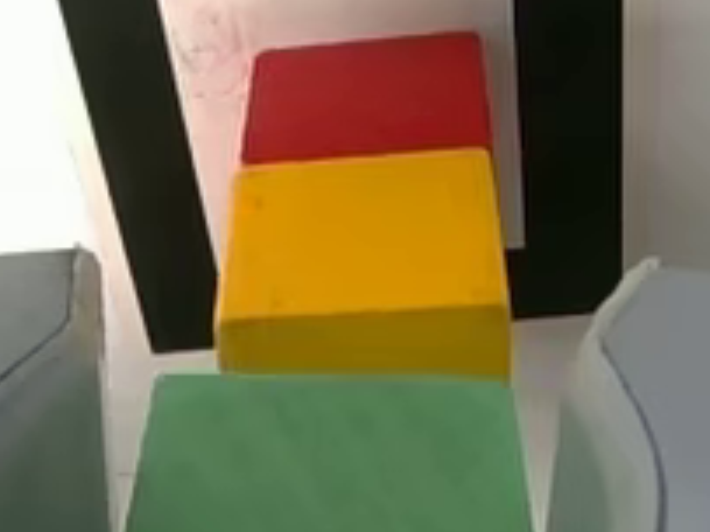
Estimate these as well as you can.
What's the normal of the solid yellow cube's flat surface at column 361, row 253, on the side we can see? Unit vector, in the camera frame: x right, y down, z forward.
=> (-0.07, -0.80, -0.60)
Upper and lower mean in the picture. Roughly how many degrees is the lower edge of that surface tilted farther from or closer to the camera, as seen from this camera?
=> 54° closer to the camera.
